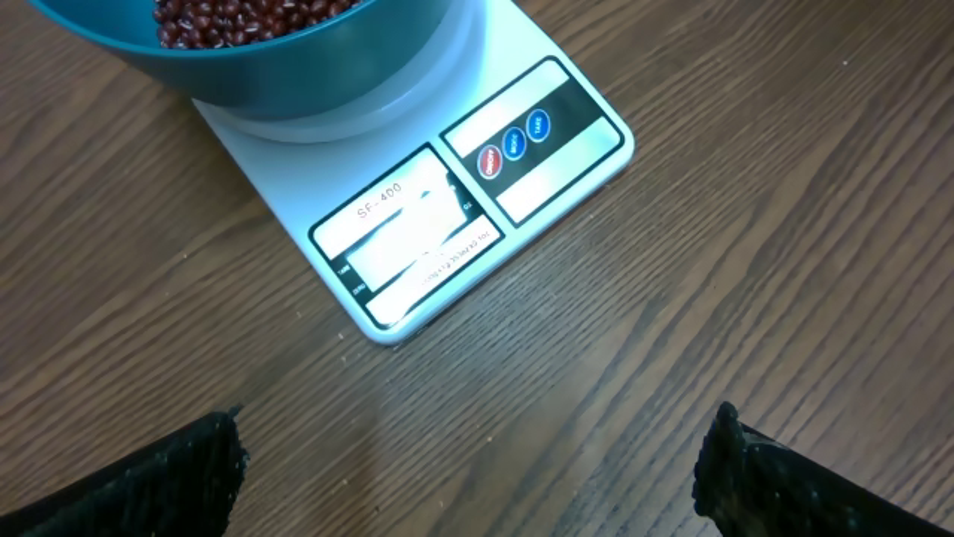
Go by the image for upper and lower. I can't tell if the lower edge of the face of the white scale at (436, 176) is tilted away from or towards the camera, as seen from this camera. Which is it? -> Towards the camera.
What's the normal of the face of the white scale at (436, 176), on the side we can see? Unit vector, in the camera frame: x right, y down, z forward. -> (0.03, -0.18, -0.98)
